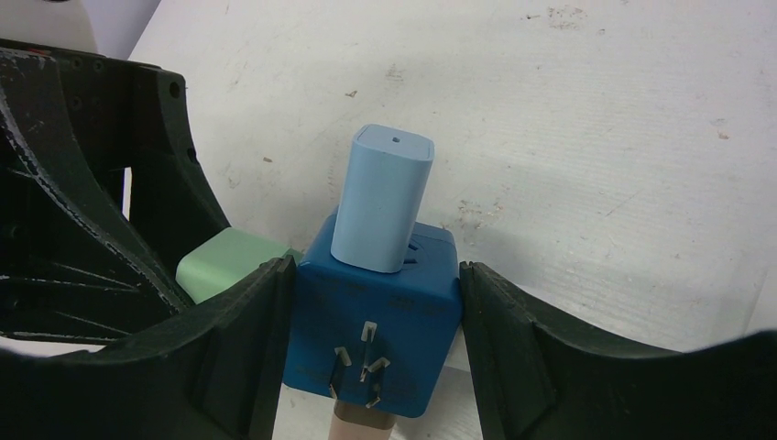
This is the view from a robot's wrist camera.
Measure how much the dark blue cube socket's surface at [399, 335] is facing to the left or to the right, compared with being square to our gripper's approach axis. 9° left
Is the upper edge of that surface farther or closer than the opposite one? closer
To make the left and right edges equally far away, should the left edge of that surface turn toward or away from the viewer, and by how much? turn it 7° toward the viewer
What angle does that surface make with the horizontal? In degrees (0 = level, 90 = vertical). 47°
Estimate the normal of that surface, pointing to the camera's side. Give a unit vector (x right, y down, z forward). [-0.12, 0.39, -0.91]
